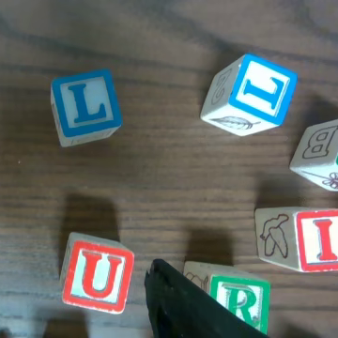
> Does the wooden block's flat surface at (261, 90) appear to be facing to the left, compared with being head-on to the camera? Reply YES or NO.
NO
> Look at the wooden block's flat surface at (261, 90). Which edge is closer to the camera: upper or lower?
Lower
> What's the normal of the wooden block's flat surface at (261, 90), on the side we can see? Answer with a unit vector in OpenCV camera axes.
x=0.37, y=-0.08, z=-0.93
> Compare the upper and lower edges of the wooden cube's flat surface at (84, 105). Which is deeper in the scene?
Upper
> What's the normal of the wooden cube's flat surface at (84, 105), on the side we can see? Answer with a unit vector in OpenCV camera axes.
x=0.37, y=-0.09, z=-0.93
